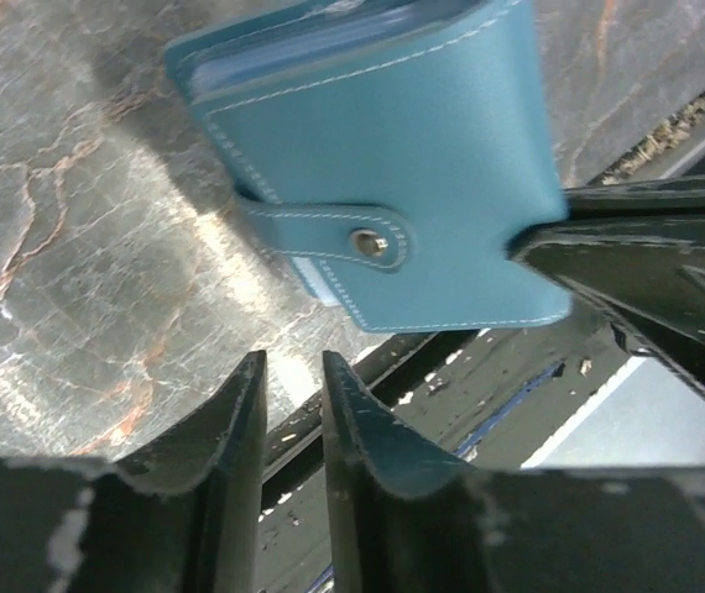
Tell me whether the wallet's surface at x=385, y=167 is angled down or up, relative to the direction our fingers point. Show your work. Normal (right, down, forward): x=-0.16, y=0.84, z=-0.52
Fingers: x=-0.07, y=-0.77, z=0.64
Result: down
